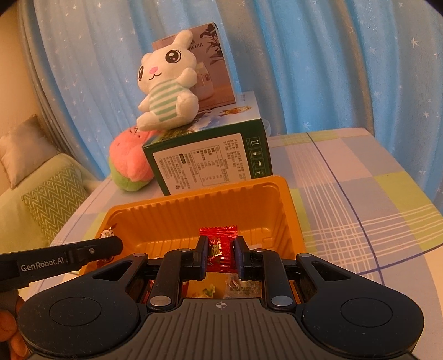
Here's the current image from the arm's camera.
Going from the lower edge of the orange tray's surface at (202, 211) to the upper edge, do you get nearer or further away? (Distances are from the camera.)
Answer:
nearer
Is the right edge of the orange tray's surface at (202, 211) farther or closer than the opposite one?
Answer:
closer
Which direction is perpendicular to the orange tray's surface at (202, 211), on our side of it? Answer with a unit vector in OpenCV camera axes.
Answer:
x=-0.11, y=0.41, z=-0.91
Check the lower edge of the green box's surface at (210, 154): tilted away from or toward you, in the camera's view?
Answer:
away from me
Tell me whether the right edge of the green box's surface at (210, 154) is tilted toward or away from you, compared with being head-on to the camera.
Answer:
toward me
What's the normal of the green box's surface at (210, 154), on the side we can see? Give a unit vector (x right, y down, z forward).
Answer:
x=-0.12, y=0.51, z=-0.85
